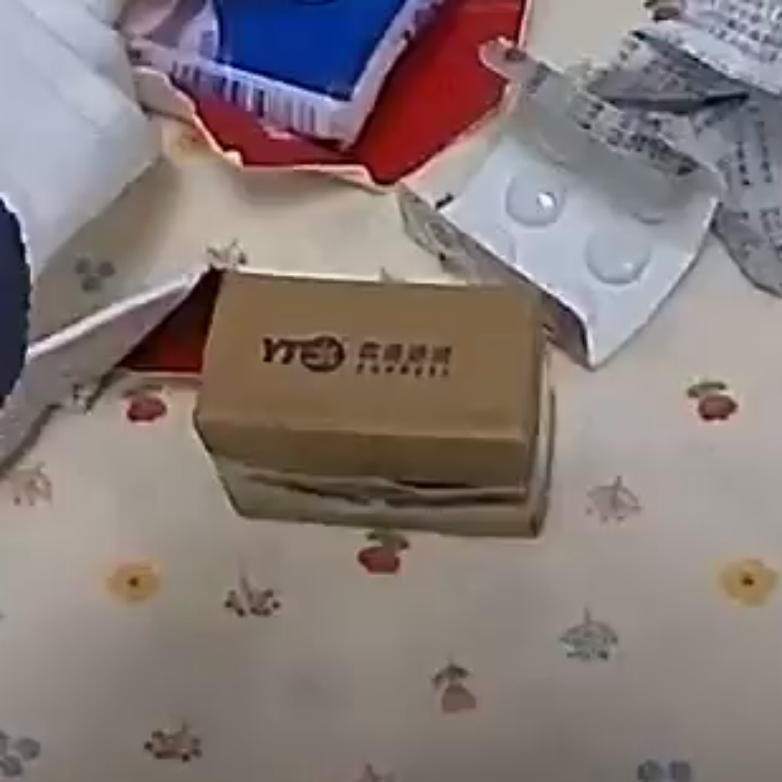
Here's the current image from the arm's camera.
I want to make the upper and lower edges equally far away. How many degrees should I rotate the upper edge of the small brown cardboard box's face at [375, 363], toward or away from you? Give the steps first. Normal (right, down, forward): [-0.12, -0.47, -0.87]
Result: turn it toward me by 30°
